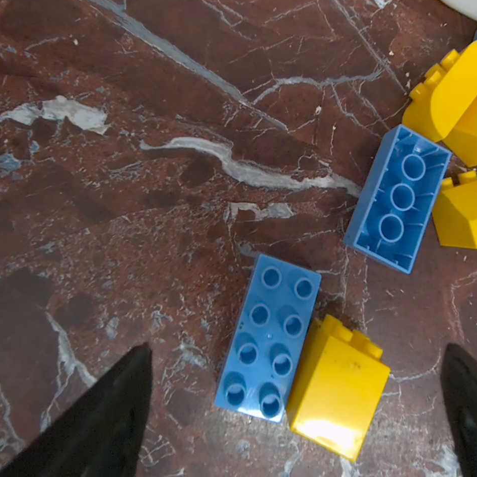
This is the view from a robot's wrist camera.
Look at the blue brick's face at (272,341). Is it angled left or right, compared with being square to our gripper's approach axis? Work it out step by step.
Normal (right, down, forward): [-0.01, 0.03, -1.00]
Fingers: [0.13, -0.60, 0.79]
Result: right
